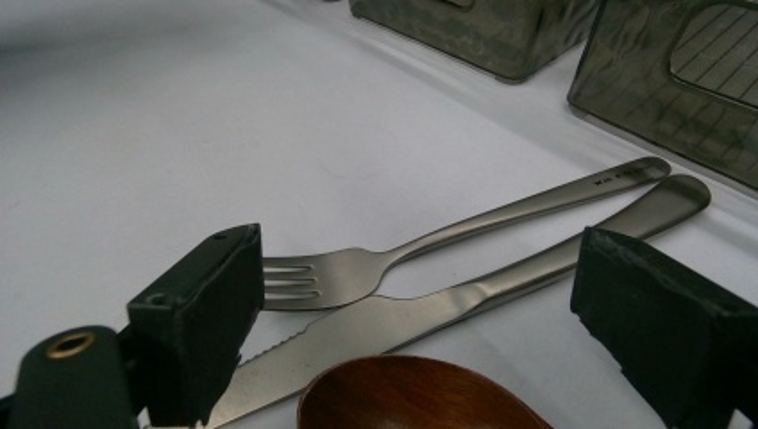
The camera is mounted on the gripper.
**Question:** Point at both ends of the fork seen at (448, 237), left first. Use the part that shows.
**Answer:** (262, 304) and (662, 159)

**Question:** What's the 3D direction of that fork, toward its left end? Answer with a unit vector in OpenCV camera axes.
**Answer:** [-0.93, 0.32, -0.17]

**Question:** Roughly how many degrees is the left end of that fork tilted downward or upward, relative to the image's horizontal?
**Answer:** down by 20°

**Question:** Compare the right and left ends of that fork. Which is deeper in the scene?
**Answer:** right

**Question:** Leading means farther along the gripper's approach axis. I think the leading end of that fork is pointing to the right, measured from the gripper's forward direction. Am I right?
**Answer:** yes

